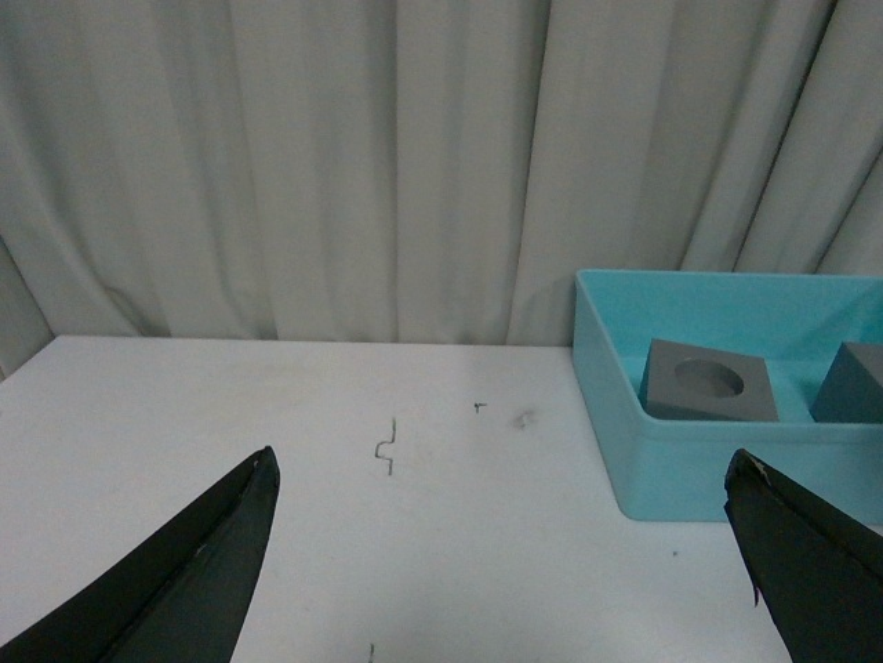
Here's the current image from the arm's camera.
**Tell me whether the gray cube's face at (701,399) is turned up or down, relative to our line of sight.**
up

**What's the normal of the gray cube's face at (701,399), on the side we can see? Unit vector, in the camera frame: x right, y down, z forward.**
[0.01, -0.84, -0.55]

